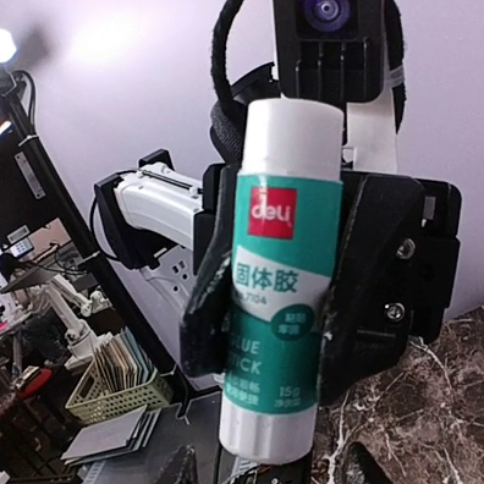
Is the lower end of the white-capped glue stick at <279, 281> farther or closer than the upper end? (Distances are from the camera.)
farther
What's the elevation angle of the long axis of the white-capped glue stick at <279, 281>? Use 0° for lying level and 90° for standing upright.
55°
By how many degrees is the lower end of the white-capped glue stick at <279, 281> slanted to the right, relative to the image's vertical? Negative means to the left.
-6
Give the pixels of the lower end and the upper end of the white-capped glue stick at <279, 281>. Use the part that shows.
<260, 463> and <297, 99>
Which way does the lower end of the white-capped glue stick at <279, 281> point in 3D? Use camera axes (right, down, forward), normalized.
(-0.09, 0.99, 0.07)
